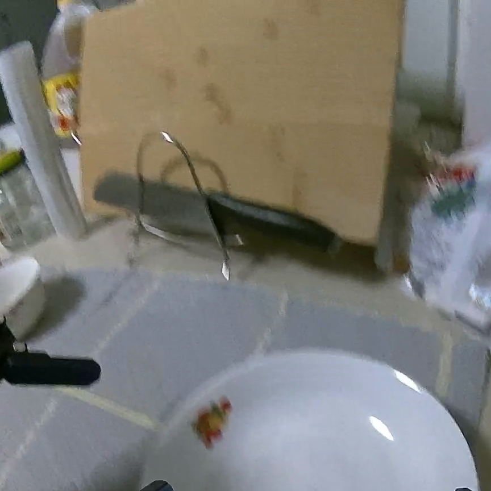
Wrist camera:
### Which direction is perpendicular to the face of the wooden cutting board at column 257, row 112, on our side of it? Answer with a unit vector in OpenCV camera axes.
x=-0.45, y=0.20, z=-0.87

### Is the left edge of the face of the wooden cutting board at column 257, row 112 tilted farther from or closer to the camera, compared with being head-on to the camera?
farther

